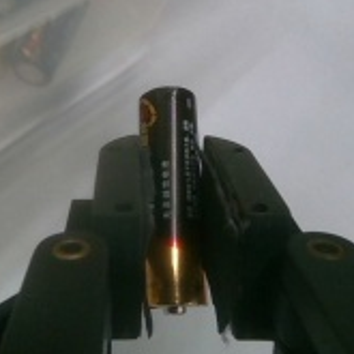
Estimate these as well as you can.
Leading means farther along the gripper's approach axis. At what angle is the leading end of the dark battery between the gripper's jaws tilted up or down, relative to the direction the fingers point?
up by 60°
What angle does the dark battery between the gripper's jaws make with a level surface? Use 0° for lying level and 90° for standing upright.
11°
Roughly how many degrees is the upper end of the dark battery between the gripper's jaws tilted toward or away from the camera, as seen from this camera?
away by 7°
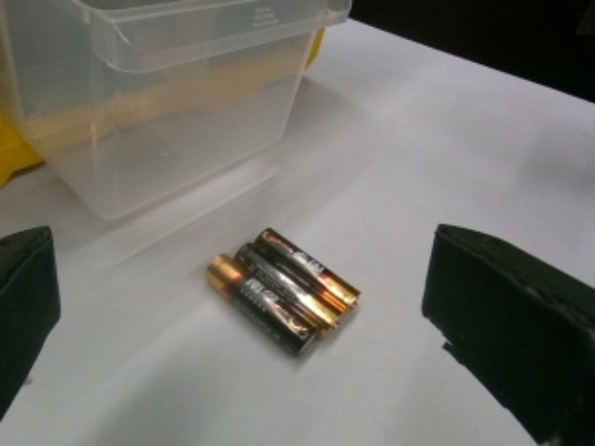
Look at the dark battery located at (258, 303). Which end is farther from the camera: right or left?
left
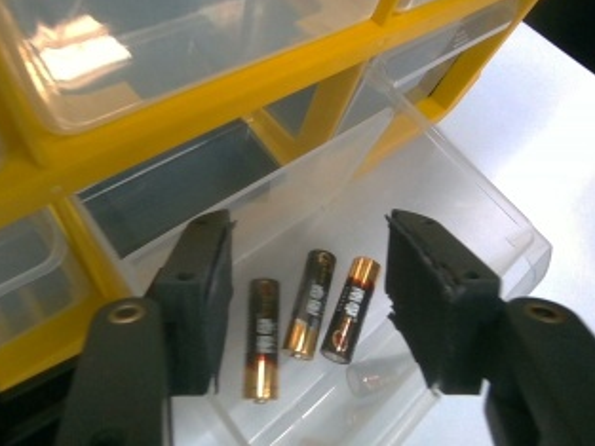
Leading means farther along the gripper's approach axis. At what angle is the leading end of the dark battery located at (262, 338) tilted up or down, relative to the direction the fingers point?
up by 44°
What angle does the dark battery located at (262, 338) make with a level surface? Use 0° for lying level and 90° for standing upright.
1°
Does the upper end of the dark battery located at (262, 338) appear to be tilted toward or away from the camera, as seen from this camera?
away
